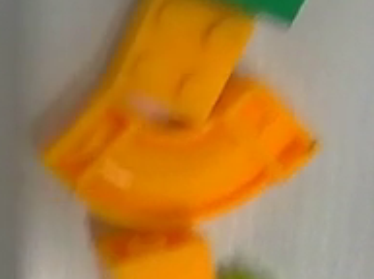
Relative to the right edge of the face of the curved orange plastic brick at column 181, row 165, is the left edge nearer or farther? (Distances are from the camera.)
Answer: Nearer
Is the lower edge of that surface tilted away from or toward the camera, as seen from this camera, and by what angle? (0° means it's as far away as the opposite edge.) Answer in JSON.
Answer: {"direction": "away", "degrees": 17}
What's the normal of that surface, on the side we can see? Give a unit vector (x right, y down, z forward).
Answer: x=0.37, y=0.24, z=-0.90
